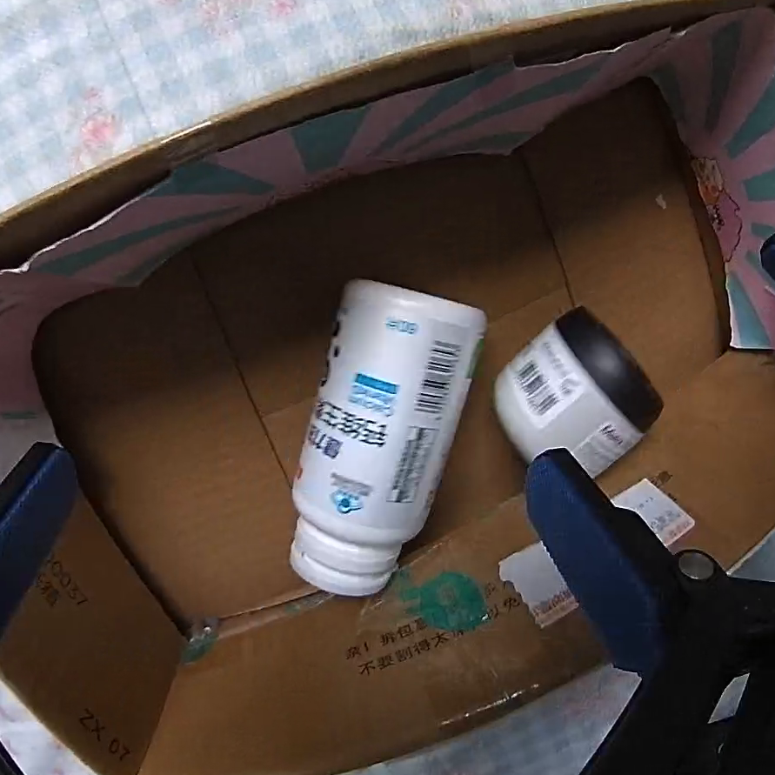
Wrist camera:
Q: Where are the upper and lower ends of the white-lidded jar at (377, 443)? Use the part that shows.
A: (410, 289) and (339, 594)
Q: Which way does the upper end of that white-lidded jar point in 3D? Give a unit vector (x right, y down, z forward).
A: x=0.20, y=-0.96, z=-0.20
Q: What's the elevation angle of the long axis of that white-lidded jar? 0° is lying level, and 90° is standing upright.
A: 2 degrees
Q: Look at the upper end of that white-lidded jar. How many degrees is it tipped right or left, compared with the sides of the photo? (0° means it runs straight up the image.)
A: right by 13 degrees
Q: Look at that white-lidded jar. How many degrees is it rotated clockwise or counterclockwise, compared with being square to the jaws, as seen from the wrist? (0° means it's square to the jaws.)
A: clockwise by 10 degrees
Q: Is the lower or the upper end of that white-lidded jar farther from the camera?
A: the lower end
